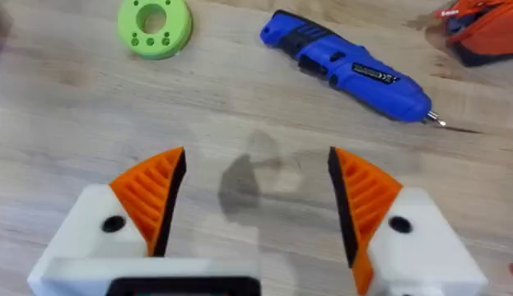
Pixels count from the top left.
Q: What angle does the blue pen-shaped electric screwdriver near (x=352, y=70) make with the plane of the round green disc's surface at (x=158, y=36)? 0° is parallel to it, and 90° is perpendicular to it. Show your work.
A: Ends: right (x=444, y=124); left (x=267, y=20)
Axis, left to right (right, down, forward): x=0.81, y=0.56, z=-0.18
Other normal: x=-0.08, y=-0.04, z=-1.00
Result: 5 deg
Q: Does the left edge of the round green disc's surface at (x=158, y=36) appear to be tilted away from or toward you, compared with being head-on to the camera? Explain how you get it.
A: Normal (right, down, forward): x=-0.08, y=-0.04, z=-1.00
Result: Away
